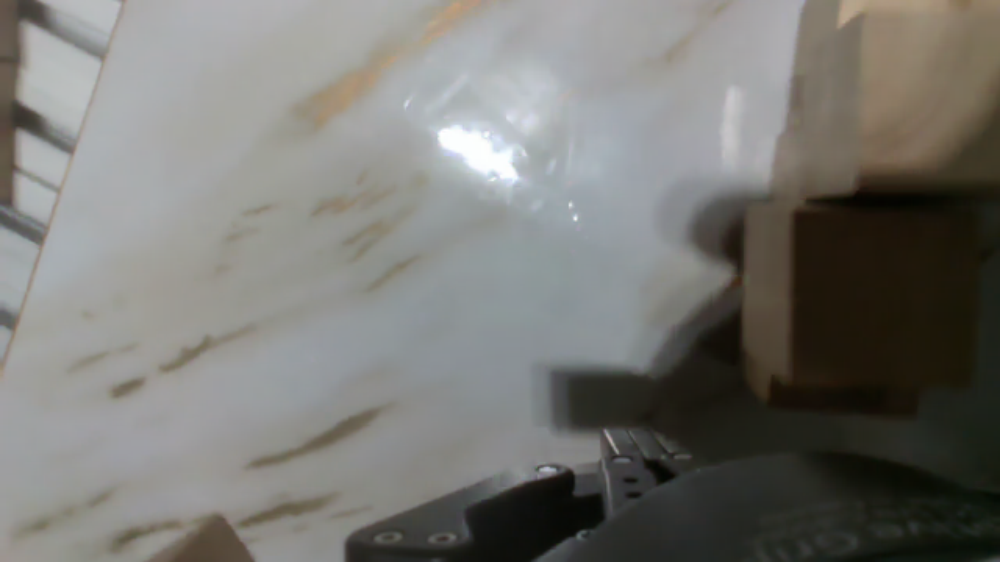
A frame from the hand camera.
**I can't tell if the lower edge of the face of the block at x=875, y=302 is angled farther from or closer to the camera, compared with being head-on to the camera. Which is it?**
Farther.

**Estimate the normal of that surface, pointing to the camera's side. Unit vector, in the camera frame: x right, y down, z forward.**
x=-0.11, y=0.12, z=-0.99

